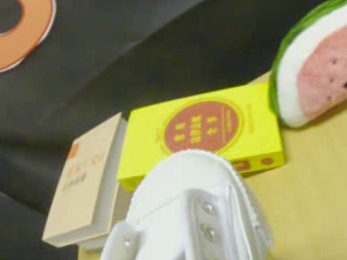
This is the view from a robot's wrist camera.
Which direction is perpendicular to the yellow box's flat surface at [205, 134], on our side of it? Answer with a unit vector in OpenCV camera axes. x=-0.37, y=-0.62, z=-0.69
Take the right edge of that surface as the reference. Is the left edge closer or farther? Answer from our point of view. Farther
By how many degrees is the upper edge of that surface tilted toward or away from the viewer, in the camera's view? 40 degrees away
